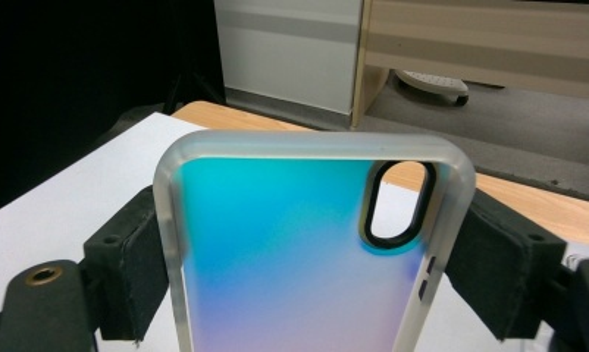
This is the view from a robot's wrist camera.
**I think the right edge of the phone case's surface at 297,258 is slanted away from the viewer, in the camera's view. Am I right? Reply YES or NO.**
YES

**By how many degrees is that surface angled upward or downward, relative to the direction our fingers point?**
Down by 7°

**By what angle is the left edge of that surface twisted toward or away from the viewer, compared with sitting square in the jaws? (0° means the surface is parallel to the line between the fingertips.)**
Toward by 4°

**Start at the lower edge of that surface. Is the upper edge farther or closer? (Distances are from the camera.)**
Closer

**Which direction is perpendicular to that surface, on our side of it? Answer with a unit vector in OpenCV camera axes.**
x=0.12, y=0.43, z=-0.90

